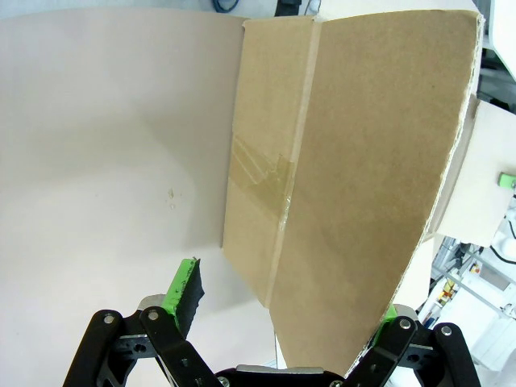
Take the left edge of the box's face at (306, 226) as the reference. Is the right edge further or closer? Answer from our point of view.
closer

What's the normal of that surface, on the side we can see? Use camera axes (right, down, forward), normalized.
(-0.92, 0.00, -0.39)

